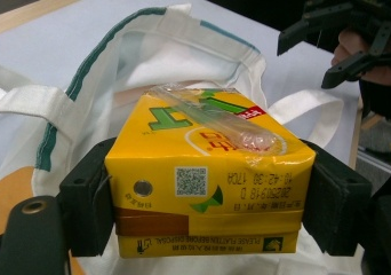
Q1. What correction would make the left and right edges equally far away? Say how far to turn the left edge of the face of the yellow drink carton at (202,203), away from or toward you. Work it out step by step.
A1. Normal (right, down, forward): (0.05, 0.38, -0.92)
Result: Turn it 5° away from me.

